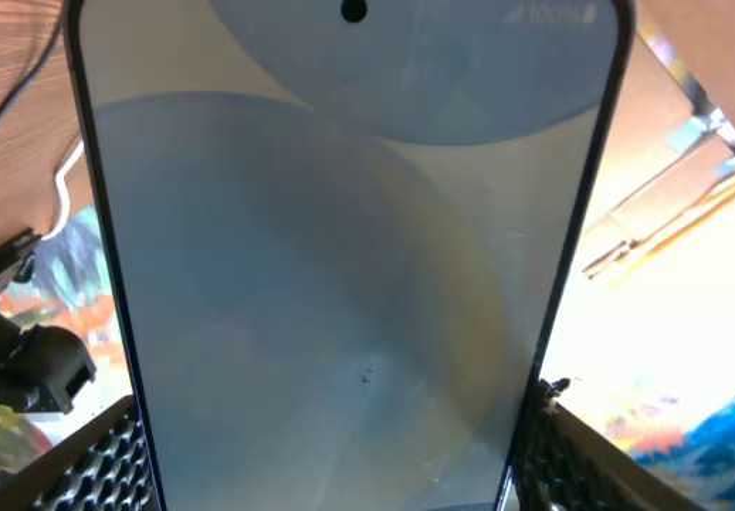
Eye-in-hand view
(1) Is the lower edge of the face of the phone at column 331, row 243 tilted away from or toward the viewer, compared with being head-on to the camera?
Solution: Away.
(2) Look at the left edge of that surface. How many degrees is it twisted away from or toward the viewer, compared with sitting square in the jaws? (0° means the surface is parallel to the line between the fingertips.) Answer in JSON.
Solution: {"direction": "none", "degrees": 0}
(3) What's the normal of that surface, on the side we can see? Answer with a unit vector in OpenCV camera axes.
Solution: [0.10, 0.40, -0.91]
